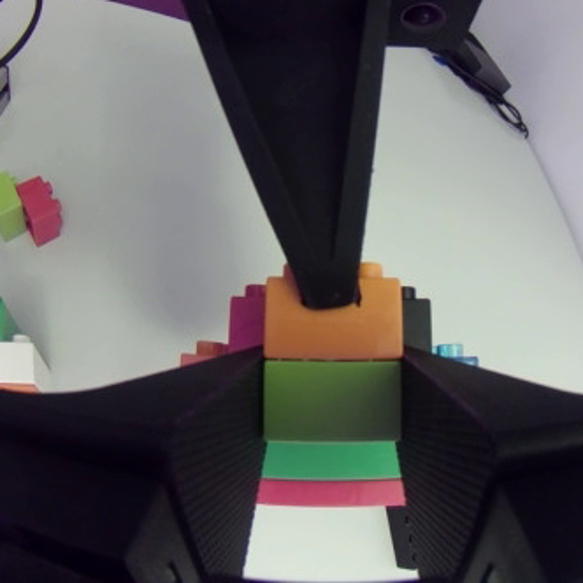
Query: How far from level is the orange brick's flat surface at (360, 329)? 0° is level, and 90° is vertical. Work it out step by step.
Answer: Normal (right, down, forward): x=-0.12, y=-0.20, z=-0.97
Up: x=0.42, y=-0.41, z=-0.81
Result: 35 deg
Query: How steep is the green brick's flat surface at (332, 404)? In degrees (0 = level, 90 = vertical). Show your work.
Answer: Normal (right, down, forward): x=-0.12, y=-0.04, z=-0.99
Up: x=0.42, y=-0.41, z=-0.81
Result: 39 deg
